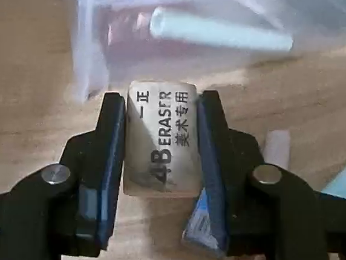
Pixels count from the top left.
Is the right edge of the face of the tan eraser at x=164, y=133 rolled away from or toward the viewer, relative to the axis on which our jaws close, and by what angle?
2° toward

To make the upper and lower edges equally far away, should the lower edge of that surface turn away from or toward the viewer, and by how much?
Turn it 12° away from the viewer

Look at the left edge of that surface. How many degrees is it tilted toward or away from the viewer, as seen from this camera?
1° away

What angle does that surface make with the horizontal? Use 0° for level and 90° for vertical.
19°

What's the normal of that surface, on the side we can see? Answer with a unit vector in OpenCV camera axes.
(0.00, -0.21, -0.98)

